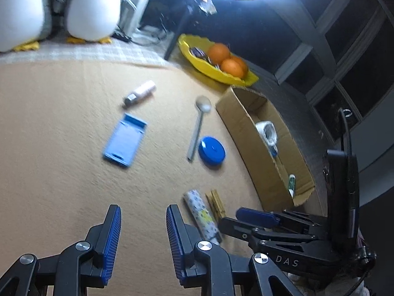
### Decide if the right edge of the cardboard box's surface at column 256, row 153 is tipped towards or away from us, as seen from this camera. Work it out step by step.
Normal (right, down, forward): x=-0.83, y=0.12, z=-0.55
Result: Towards.

